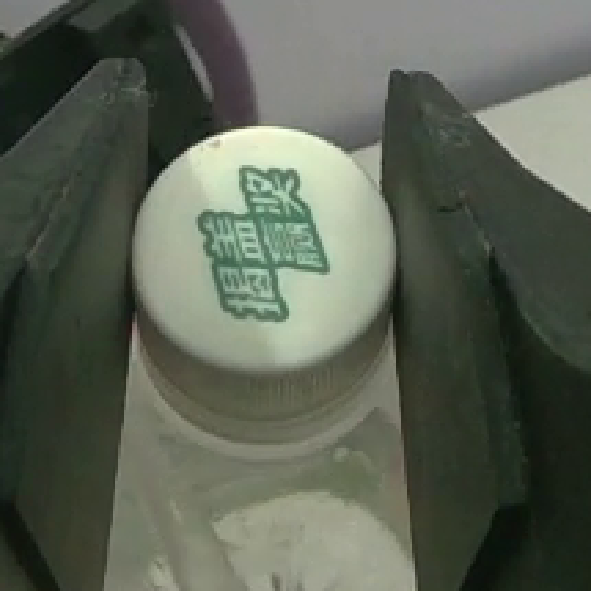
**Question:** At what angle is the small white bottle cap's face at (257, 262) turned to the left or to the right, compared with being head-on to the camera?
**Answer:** 8° left

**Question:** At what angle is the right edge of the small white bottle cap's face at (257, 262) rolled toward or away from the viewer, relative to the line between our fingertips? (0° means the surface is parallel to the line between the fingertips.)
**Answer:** 6° toward

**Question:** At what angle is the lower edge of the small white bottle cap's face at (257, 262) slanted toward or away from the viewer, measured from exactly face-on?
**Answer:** 18° toward

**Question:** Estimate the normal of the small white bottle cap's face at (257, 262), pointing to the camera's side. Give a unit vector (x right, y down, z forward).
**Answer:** [-0.10, -0.28, -0.95]

